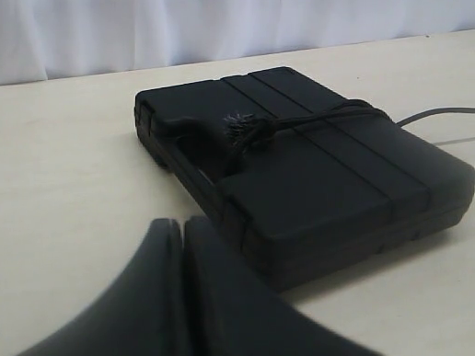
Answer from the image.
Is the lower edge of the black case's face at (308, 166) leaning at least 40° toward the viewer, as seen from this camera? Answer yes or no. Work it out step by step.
Normal (right, down, forward): x=0.07, y=-0.80, z=-0.59
Result: Yes.
